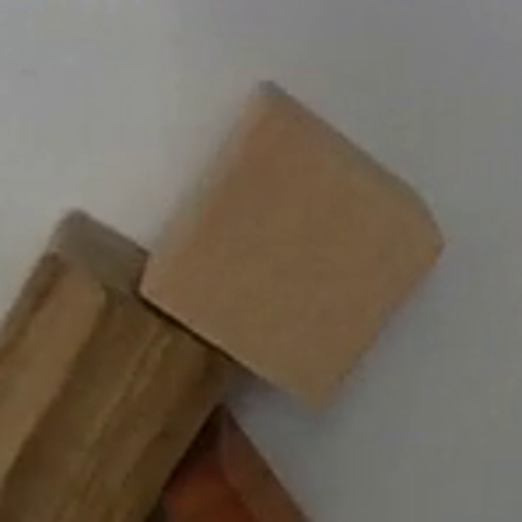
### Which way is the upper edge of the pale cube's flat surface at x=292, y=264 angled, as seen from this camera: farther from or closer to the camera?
Closer

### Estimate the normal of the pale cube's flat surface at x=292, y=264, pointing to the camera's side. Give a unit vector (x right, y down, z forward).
x=-0.01, y=0.22, z=-0.98

